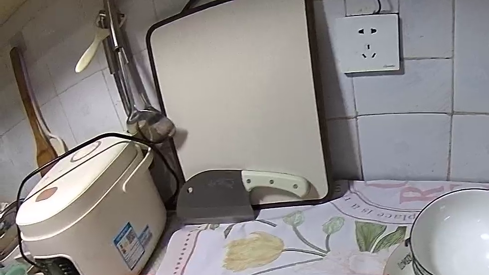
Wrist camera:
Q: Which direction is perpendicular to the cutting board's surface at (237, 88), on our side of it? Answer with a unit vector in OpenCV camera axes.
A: x=-0.37, y=0.32, z=-0.87
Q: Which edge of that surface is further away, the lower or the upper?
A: The lower edge
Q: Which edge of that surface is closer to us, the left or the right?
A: The right edge
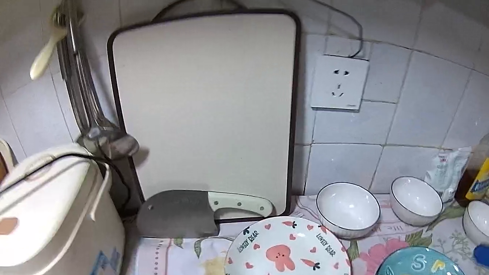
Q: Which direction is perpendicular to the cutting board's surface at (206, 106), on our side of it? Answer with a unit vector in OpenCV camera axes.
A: x=0.01, y=0.39, z=-0.92
